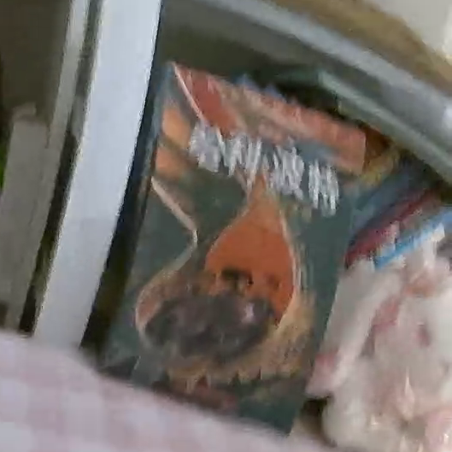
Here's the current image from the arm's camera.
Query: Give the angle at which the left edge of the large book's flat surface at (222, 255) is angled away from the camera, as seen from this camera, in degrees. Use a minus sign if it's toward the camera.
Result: -10
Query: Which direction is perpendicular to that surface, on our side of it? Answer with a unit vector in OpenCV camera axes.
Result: (0.18, 0.00, -0.98)
